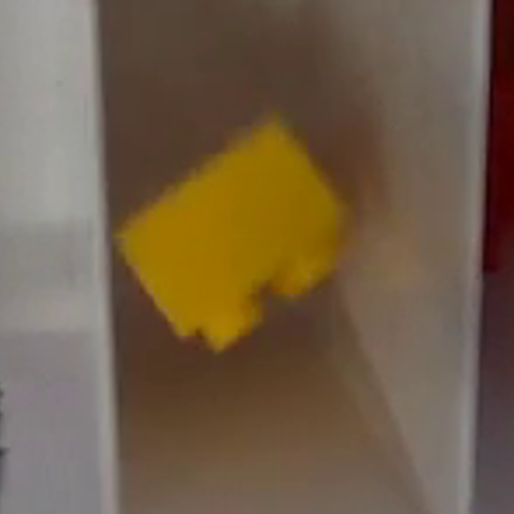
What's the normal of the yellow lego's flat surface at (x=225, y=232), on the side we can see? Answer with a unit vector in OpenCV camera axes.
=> (0.21, -0.14, -0.97)
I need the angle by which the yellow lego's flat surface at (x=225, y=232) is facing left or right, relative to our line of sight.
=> 11° right
